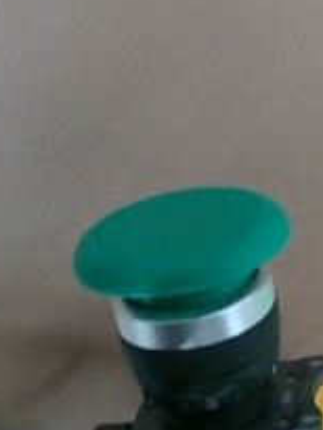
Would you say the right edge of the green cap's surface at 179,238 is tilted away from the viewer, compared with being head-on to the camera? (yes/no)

No

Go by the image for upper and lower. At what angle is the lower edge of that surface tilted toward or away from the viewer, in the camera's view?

Toward by 63 degrees

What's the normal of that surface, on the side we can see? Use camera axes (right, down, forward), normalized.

(-0.21, -0.88, -0.42)

